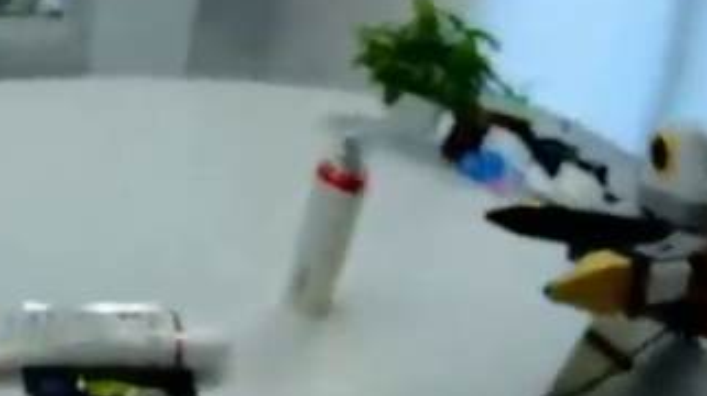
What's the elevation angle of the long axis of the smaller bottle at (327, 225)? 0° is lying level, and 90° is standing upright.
86°.
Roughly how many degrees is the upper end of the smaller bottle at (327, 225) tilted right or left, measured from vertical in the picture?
15° right.
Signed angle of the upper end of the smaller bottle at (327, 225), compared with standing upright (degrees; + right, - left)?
-2
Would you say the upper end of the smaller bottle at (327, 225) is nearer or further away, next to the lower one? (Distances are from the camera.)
Nearer.
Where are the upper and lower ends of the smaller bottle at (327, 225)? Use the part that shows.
(350, 137) and (302, 313)
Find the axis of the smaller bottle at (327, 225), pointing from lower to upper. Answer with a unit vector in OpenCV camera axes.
[0.26, -0.92, -0.29]
